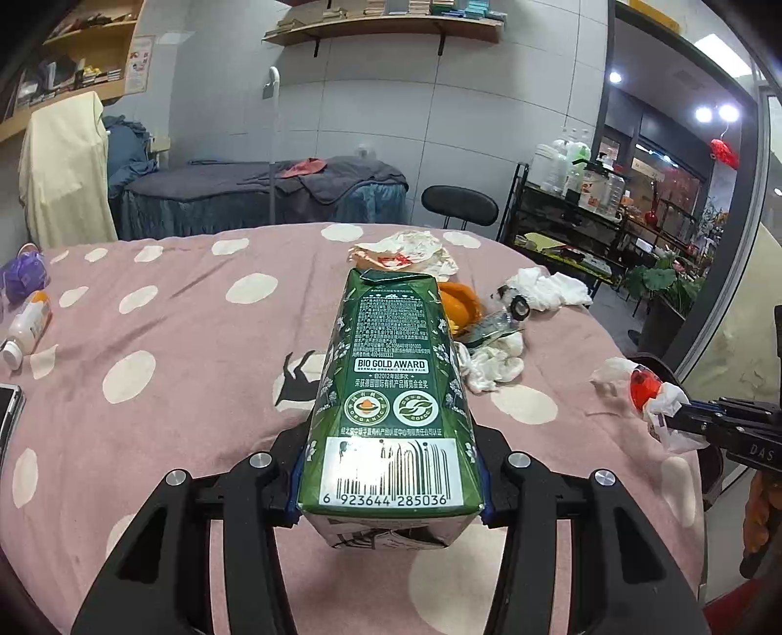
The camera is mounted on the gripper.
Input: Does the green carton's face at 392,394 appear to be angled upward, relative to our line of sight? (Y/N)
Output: Y
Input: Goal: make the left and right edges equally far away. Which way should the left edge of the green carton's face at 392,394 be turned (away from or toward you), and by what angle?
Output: Turn it 6 deg away from me.
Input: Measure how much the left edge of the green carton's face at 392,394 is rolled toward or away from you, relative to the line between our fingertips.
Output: 4 deg toward.
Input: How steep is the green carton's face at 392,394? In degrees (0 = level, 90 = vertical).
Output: 2 deg.
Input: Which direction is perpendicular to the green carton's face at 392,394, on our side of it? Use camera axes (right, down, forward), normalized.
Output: [0.08, -0.79, -0.60]
